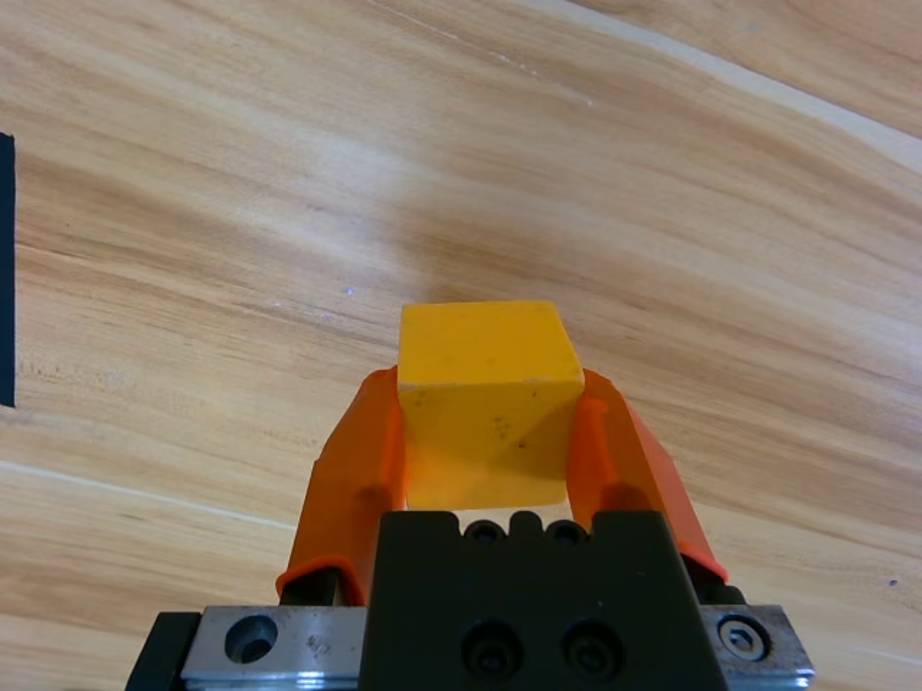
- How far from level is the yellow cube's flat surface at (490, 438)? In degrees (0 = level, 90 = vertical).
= 11°
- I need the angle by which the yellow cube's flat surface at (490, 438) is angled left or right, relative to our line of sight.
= 6° right
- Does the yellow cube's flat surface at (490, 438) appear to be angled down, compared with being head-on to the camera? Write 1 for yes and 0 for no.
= 1
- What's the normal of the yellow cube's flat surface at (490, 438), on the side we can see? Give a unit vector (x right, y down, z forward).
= x=0.03, y=0.58, z=-0.81
